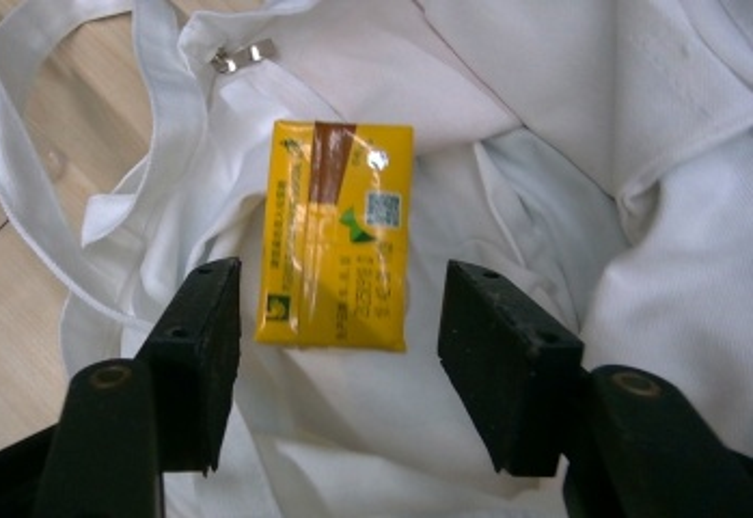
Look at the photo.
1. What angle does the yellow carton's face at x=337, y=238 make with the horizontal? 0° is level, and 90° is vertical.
0 deg.
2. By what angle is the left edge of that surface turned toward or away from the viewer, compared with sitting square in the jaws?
3 deg away.
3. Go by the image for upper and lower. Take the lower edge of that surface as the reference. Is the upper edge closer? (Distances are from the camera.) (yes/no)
No.
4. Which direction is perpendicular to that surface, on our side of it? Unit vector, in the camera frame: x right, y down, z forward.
(0.13, -0.18, -0.98)
